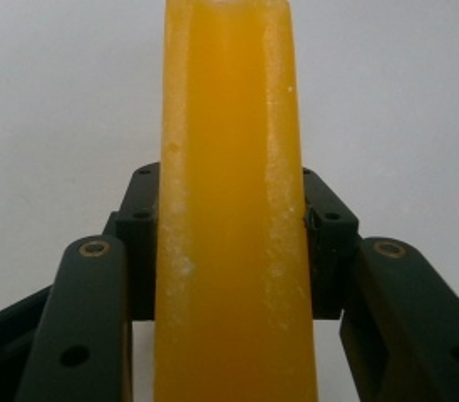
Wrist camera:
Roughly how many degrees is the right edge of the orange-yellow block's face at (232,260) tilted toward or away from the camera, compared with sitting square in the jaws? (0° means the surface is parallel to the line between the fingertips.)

0°

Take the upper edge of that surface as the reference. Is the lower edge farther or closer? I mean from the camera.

closer

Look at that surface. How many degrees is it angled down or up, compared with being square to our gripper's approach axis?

up by 38°

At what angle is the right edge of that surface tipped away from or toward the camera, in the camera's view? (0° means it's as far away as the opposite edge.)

away from the camera by 6°

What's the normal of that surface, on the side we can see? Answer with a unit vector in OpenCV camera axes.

[0.09, -0.36, -0.93]

